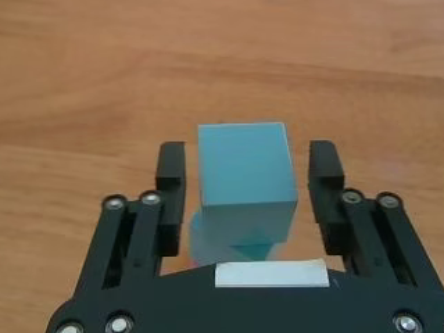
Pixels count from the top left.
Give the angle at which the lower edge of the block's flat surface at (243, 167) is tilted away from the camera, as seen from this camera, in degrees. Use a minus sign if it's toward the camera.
-29
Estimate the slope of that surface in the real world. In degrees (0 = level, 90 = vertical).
5 degrees
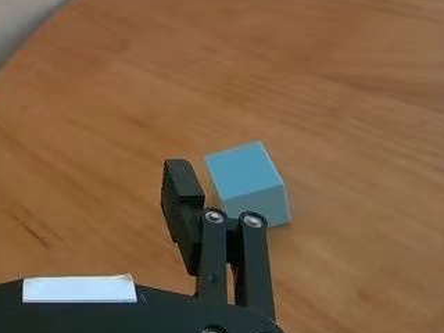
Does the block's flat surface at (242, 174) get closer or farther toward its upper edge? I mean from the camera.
Farther
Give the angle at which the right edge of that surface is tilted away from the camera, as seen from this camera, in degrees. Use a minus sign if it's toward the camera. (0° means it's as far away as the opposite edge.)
-9
